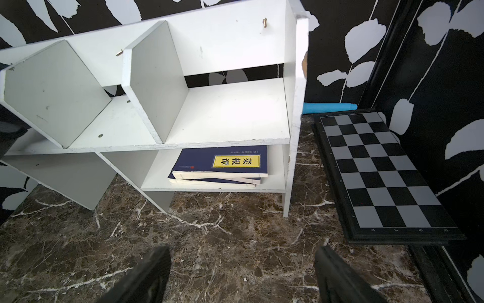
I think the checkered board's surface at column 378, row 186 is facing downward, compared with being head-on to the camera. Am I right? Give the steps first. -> Normal (right, down, forward): (-0.14, -0.66, -0.74)
Result: No.
